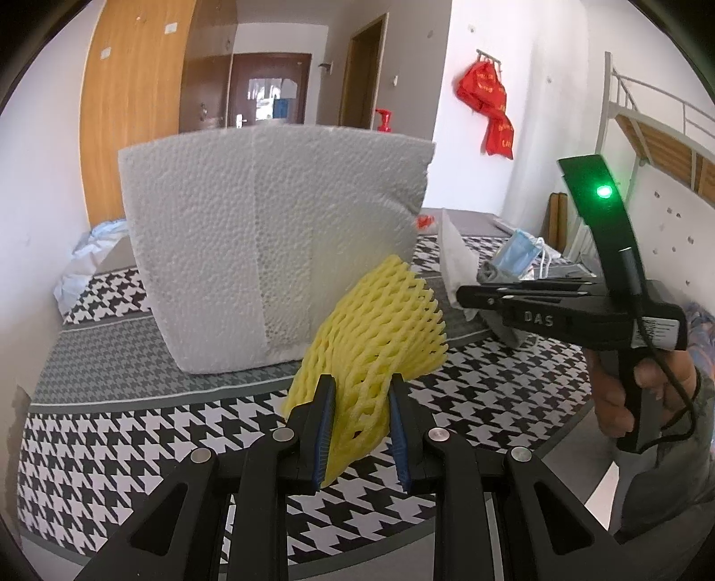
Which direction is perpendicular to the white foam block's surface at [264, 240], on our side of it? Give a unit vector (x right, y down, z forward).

x=0.36, y=0.54, z=-0.76

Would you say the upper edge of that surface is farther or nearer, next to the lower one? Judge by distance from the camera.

Nearer

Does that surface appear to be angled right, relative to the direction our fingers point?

Yes

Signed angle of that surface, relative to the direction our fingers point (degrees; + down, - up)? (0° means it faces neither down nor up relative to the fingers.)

24

